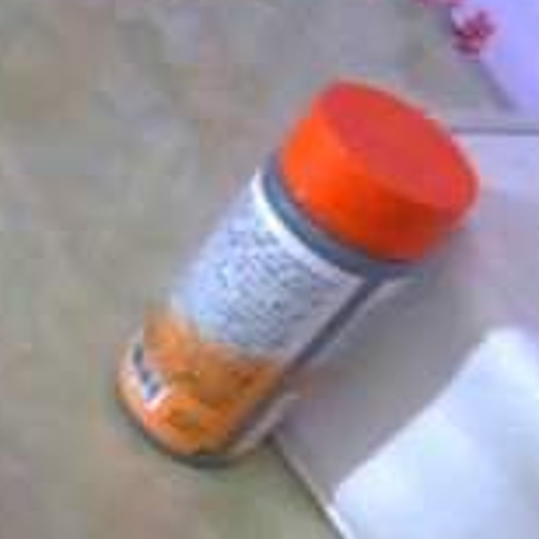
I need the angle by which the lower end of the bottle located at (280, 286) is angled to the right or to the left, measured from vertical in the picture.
left by 38°
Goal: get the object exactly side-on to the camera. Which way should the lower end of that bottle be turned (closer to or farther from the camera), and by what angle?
turn it closer to the camera by 27°
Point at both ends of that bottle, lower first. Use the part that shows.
(155, 445) and (419, 110)
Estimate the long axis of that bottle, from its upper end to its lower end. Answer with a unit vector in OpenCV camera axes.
[-0.53, 0.72, 0.44]
